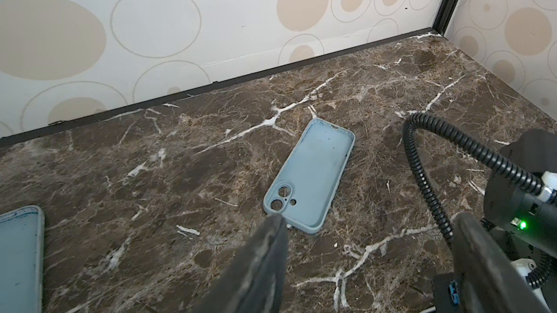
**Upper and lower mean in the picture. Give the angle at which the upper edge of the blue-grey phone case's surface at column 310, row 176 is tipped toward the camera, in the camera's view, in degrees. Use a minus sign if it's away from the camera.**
-33

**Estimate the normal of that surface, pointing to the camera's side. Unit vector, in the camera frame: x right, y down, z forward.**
[0.01, -0.59, -0.80]

